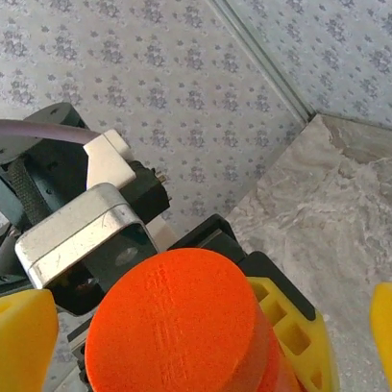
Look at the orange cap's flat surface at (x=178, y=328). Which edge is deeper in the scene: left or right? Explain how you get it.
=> Normal (right, down, forward): [-0.28, -0.65, -0.70]
Result: left
